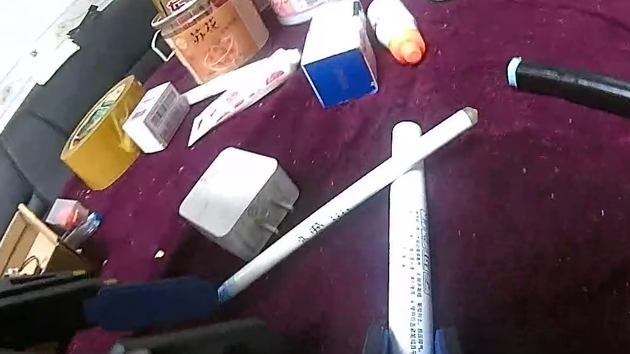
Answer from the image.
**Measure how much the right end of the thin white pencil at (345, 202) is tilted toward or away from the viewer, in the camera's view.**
10 degrees toward

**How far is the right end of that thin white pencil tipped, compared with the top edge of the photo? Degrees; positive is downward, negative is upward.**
-36

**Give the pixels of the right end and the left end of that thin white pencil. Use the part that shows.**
(477, 112) and (218, 298)

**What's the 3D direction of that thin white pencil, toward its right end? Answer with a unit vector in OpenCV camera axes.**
x=0.79, y=-0.58, z=-0.17

